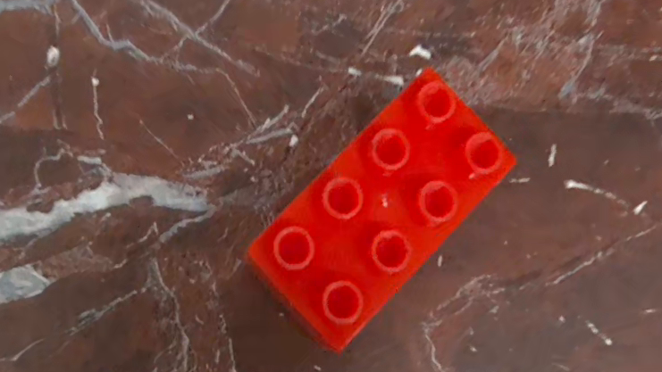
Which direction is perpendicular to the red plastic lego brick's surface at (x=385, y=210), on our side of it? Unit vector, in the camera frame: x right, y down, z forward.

[0.19, -0.22, -0.96]

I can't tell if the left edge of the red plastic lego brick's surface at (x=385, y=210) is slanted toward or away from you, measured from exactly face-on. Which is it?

toward me

